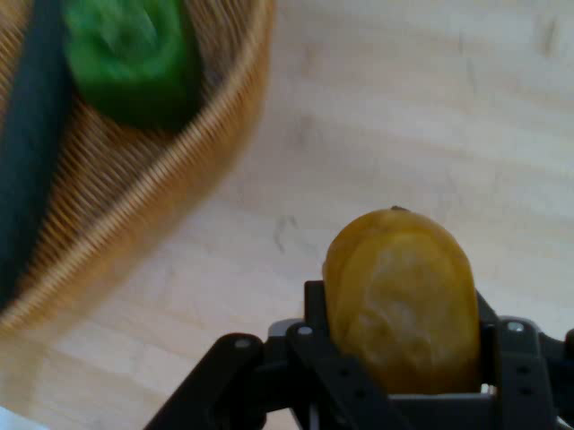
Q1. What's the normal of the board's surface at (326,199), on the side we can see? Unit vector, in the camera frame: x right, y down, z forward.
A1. (-0.21, -0.23, -0.95)

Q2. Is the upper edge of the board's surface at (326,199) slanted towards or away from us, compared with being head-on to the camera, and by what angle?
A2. 15° away from us

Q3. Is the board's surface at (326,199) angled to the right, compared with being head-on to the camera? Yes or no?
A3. no

